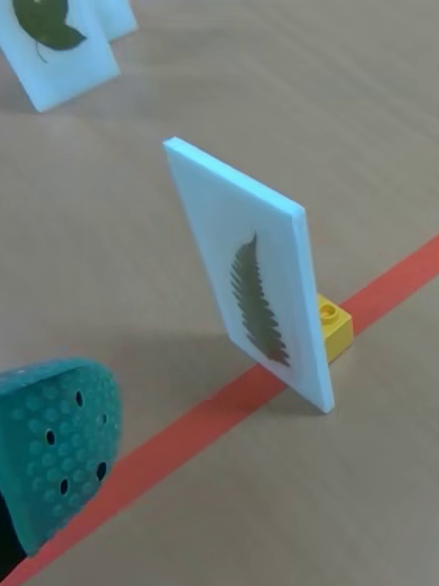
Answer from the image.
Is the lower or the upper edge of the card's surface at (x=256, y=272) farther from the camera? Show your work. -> Normal (right, down, forward): x=-0.75, y=0.58, z=-0.33
Result: the lower edge
